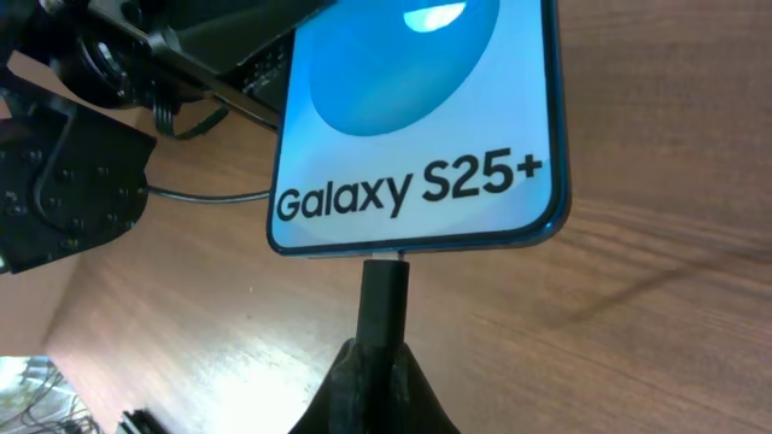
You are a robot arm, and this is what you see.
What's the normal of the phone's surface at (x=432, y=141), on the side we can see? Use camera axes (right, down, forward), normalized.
x=-0.52, y=-0.25, z=-0.82
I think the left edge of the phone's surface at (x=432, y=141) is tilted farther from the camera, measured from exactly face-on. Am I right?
yes
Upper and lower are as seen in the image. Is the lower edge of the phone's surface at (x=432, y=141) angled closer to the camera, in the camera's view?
yes
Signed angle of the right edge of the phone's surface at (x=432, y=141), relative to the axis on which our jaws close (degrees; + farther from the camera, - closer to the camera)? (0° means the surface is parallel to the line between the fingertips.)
-32
